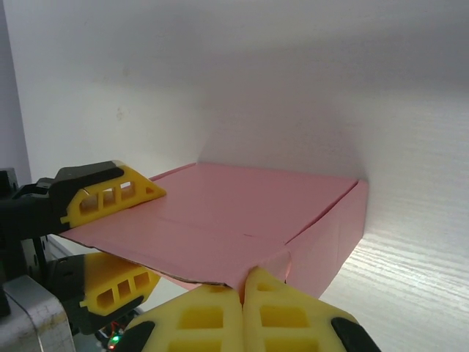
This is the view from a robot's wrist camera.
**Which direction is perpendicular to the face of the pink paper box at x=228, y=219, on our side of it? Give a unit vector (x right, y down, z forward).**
[-0.07, -0.97, -0.24]

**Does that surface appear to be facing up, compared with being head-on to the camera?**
Yes

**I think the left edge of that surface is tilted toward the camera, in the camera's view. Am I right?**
No

